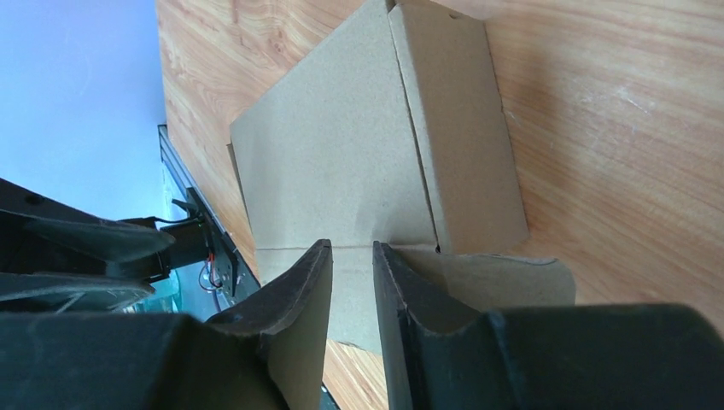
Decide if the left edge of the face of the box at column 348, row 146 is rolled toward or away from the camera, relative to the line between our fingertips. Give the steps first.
Normal (right, down, forward): x=-0.78, y=0.19, z=-0.60
Line between the fingertips: x=1.00, y=-0.01, z=-0.01
Result: Away from the camera.
